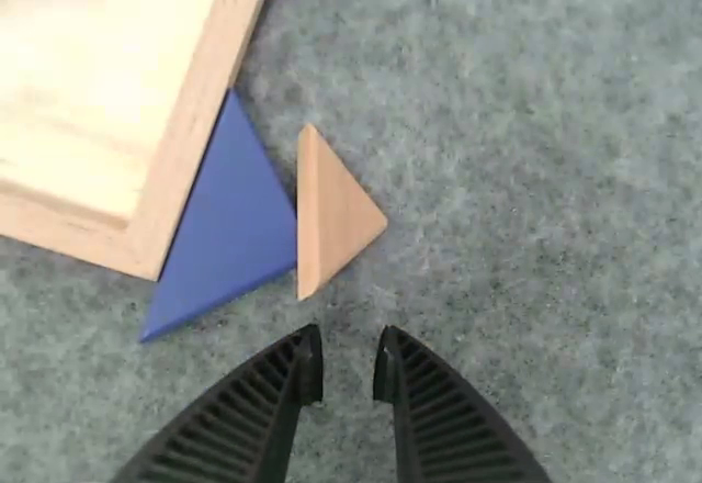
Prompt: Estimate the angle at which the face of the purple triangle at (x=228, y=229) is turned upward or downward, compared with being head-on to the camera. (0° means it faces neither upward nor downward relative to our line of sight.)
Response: up by 7 degrees

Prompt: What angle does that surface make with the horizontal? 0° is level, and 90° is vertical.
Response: 2 degrees

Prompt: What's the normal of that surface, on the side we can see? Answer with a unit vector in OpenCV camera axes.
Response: x=0.16, y=-0.09, z=-0.98

